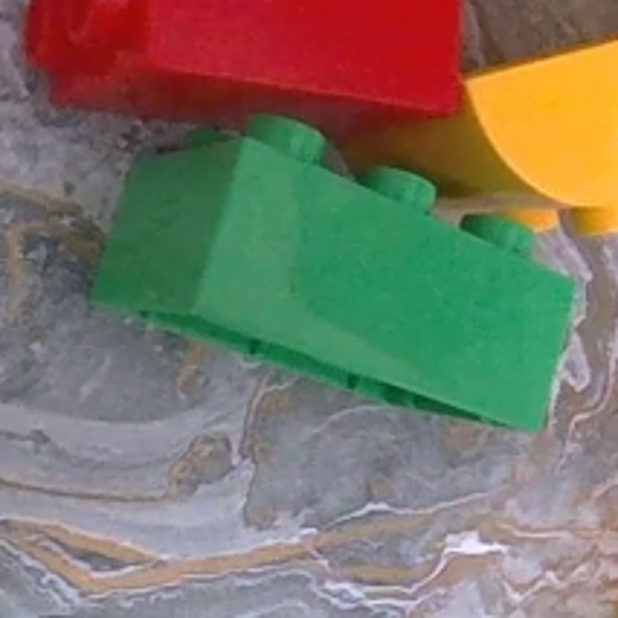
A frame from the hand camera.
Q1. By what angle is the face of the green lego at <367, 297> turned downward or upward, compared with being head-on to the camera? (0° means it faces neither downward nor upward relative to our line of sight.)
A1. downward by 3°

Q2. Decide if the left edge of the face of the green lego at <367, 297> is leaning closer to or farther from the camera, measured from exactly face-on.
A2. closer to the camera

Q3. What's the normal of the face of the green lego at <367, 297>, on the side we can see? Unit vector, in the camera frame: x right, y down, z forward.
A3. [0.49, 0.05, -0.87]

